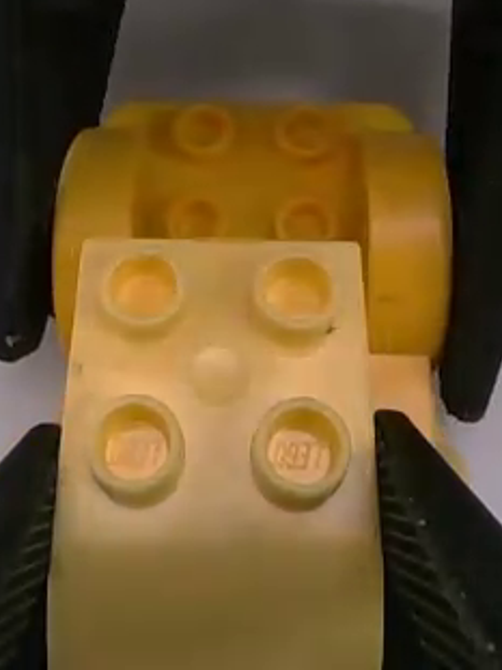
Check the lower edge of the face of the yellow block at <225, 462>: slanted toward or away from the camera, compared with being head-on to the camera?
Toward

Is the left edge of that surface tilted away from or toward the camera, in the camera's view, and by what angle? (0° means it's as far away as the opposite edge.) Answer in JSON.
{"direction": "none", "degrees": 0}

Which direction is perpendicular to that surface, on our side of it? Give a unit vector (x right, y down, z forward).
(0.03, -0.36, -0.93)

